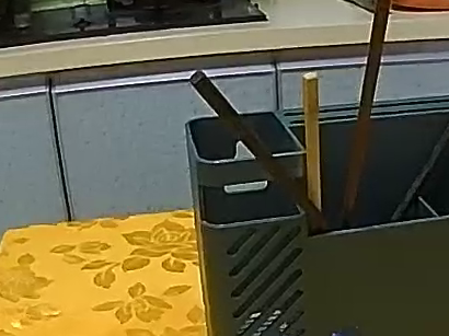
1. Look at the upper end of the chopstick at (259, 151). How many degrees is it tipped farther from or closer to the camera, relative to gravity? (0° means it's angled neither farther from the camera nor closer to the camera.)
Closer to the camera by 27°
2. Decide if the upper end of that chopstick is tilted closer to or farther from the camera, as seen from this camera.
Closer to the camera
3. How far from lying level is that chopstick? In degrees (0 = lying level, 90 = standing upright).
52°
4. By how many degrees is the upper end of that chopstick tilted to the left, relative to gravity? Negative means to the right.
30
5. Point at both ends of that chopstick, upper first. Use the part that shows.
(193, 73) and (325, 228)
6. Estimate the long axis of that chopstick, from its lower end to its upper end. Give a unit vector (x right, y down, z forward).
[-0.53, -0.57, -0.63]
